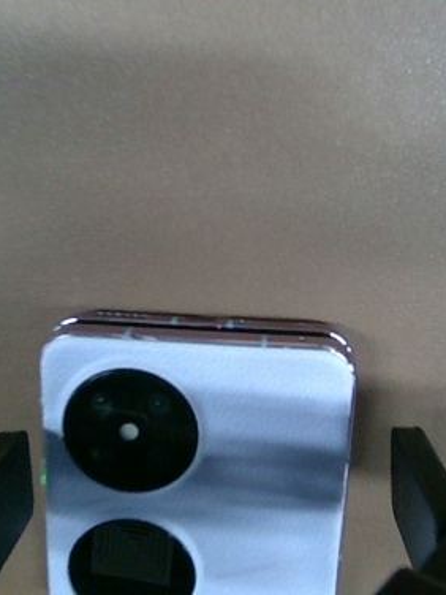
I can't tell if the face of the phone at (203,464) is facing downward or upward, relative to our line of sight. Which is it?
Down
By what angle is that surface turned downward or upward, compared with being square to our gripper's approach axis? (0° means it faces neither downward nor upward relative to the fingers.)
Down by 4 degrees
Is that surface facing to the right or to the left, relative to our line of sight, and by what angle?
Left by 7 degrees
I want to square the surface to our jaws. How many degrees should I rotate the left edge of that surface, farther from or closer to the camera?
Turn it closer to the camera by 2 degrees
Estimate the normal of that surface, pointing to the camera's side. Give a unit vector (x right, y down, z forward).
x=-0.08, y=0.31, z=-0.95
